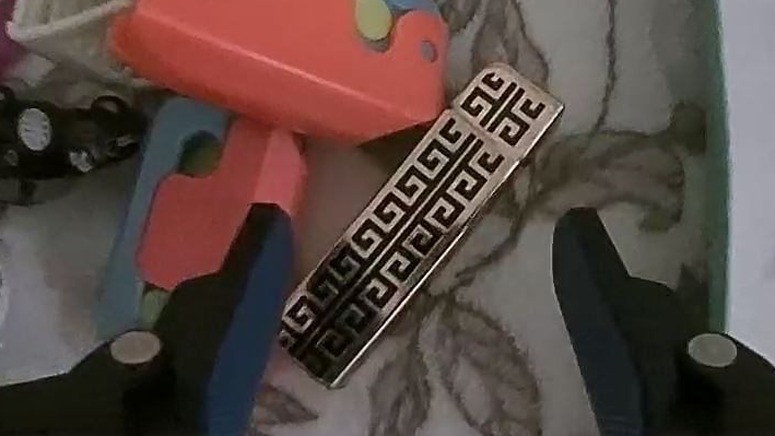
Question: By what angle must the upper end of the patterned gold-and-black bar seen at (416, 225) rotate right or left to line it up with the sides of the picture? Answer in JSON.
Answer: {"turn": "left", "degrees": 37}

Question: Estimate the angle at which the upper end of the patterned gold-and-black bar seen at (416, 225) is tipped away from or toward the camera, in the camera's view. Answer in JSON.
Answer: {"direction": "toward", "degrees": 2}

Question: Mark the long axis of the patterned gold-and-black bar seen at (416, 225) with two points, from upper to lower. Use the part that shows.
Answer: (526, 76) and (301, 369)

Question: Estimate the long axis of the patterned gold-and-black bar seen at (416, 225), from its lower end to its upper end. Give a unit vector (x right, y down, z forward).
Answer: [0.61, -0.79, -0.04]

